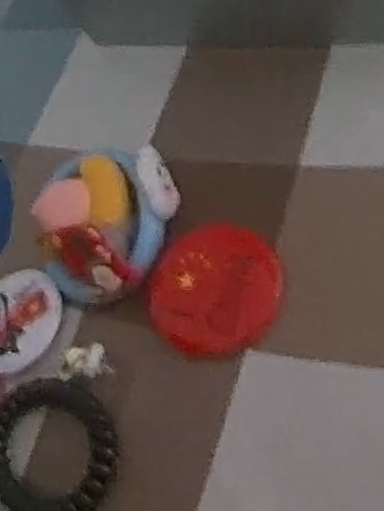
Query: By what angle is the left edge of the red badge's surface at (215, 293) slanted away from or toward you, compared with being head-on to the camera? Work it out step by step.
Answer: Normal (right, down, forward): [-0.45, -0.35, -0.83]
Result: away from me by 26°
